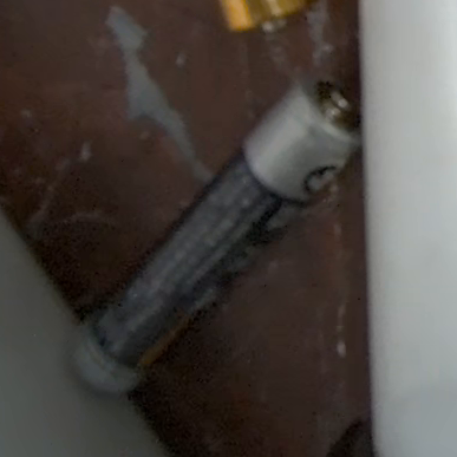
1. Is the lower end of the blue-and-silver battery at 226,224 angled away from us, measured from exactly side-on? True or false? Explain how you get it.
Ends: lower 85,382; upper 343,92
Axis, upper to lower (right, down, forward): [-0.53, 0.60, 0.59]
Result: true
